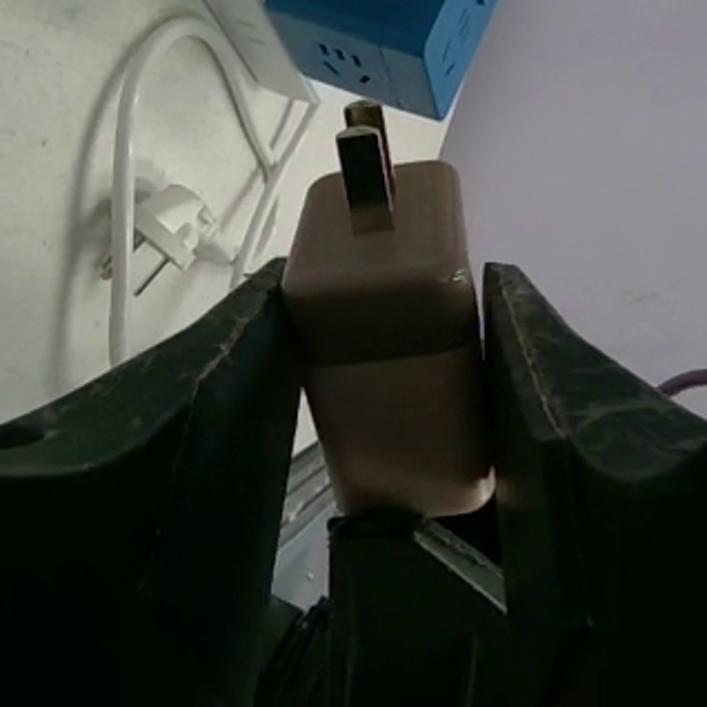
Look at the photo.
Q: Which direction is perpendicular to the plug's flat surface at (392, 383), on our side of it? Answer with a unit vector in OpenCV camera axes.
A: x=-0.10, y=0.63, z=-0.77
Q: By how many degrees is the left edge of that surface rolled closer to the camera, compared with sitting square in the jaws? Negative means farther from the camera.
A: -1
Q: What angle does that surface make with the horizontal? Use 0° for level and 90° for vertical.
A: 71 deg
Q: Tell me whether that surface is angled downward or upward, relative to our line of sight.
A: Down
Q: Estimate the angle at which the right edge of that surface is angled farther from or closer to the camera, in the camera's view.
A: 5 deg closer
